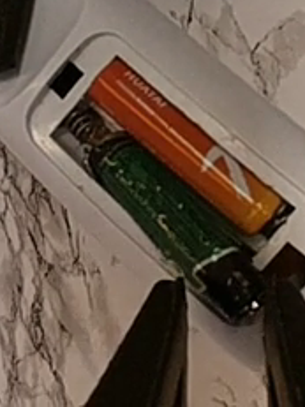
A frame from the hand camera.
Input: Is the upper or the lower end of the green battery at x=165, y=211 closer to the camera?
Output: lower
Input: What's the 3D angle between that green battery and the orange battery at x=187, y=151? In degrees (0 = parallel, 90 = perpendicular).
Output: 7°
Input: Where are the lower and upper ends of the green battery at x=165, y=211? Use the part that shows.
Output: x=259, y=308 and x=75, y=109
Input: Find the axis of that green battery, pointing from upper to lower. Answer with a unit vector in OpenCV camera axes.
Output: (0.65, 0.72, -0.23)
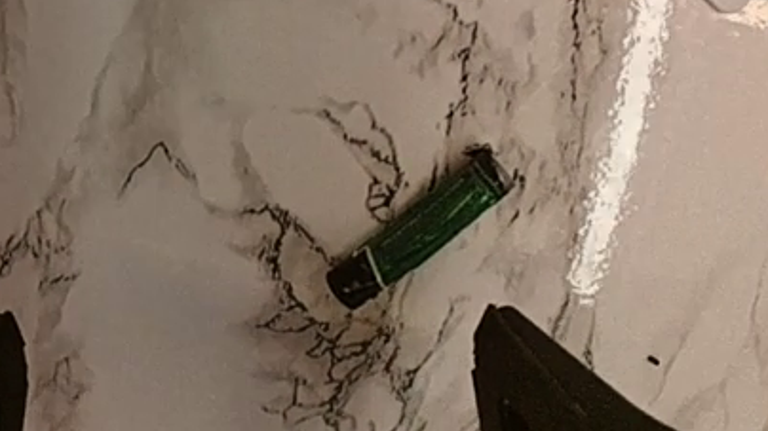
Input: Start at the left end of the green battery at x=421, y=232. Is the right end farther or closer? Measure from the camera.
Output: closer
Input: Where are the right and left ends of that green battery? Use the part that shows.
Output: x=503, y=163 and x=337, y=297
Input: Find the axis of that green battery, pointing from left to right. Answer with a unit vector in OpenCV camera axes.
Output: (0.76, -0.62, -0.17)
